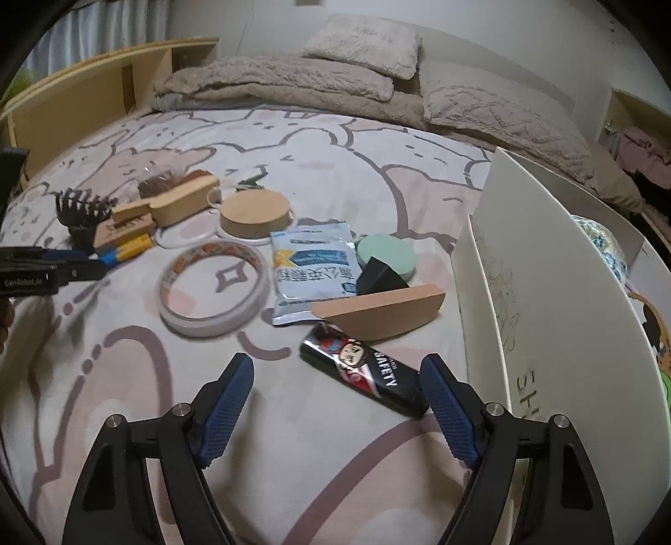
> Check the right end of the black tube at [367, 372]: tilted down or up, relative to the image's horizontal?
down
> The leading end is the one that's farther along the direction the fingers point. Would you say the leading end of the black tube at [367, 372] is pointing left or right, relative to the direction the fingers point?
left
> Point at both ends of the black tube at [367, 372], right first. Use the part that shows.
[429, 407] and [306, 334]
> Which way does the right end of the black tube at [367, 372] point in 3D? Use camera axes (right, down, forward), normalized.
x=0.83, y=0.44, z=-0.34
